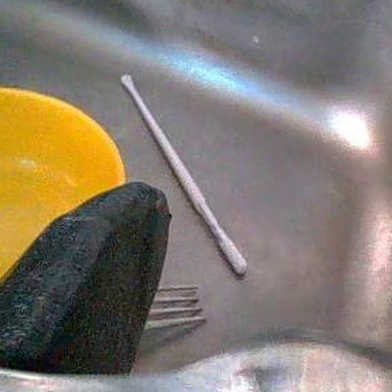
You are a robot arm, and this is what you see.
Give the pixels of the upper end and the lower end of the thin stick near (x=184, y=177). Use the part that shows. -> (x=123, y=75) and (x=243, y=274)
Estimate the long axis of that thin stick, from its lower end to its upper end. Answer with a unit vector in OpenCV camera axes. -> (-0.46, -0.76, 0.46)
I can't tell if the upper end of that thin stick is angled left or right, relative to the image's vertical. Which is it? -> Left.
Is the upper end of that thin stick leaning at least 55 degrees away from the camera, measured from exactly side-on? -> No.
